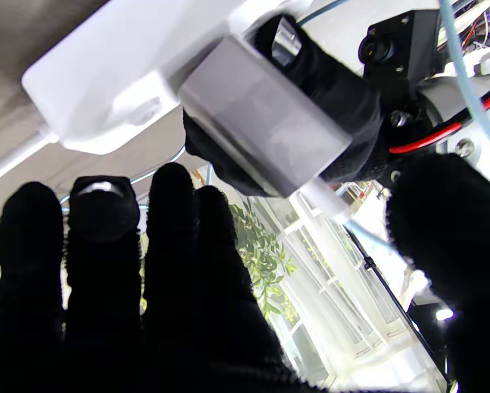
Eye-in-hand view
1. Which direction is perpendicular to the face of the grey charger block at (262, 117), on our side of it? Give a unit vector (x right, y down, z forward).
(0.13, 0.12, -0.98)
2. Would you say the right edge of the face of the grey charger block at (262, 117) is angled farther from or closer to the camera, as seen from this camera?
Farther from the camera
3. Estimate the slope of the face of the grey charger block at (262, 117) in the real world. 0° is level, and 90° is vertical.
84°
